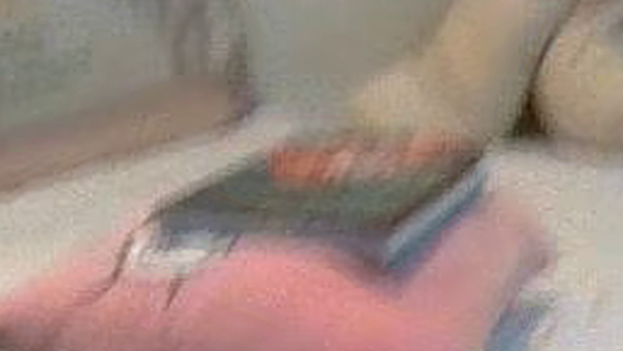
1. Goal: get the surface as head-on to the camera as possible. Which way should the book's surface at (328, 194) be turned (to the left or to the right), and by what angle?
Turn it to the right by 2 degrees
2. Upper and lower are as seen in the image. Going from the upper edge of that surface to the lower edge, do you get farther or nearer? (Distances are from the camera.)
Nearer
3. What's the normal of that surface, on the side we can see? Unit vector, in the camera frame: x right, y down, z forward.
[-0.02, -0.96, -0.28]
